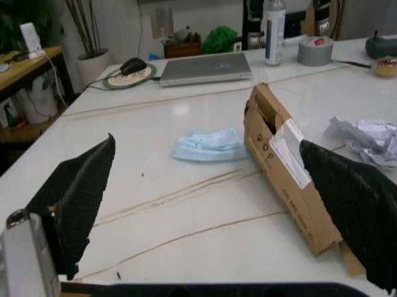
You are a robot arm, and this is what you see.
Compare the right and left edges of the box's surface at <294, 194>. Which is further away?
Left.
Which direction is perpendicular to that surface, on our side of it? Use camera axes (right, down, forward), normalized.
(-0.58, -0.26, -0.77)
